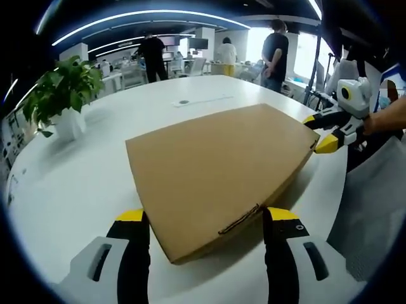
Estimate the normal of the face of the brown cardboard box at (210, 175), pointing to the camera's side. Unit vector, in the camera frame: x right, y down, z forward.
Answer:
x=0.01, y=-0.74, z=-0.67
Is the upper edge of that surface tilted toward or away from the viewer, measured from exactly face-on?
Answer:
away
